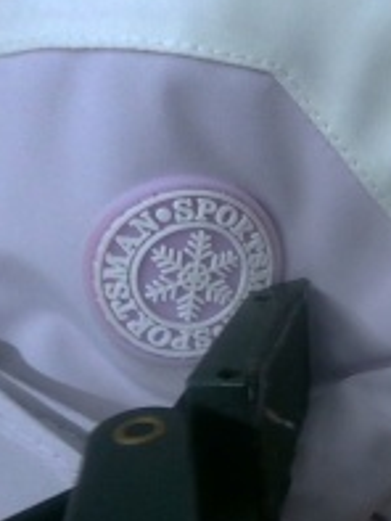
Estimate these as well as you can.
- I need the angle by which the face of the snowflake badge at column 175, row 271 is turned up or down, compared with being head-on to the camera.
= down by 13°
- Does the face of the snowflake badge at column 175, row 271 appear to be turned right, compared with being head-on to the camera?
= no
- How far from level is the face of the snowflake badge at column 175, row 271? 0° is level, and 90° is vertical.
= 44°
